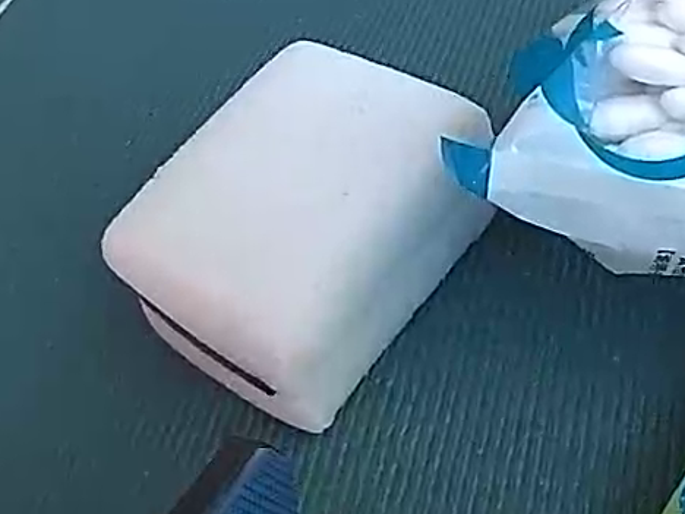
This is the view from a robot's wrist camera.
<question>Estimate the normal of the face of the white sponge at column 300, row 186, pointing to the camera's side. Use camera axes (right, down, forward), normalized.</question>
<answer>x=-0.16, y=-0.58, z=-0.80</answer>
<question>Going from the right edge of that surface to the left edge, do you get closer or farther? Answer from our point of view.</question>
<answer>farther</answer>
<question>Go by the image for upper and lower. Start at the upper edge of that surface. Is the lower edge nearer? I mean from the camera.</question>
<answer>yes</answer>
